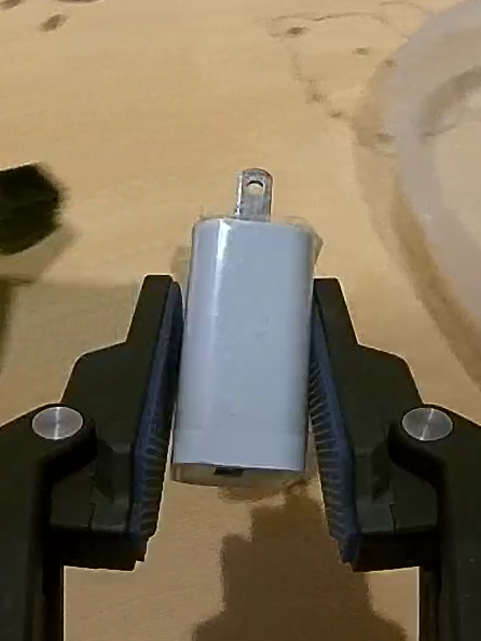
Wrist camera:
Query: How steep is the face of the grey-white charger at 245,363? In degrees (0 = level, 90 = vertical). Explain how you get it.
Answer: Normal (right, down, forward): [0.11, -0.32, -0.94]
Up: [0.14, -0.45, -0.88]
Result: 8°
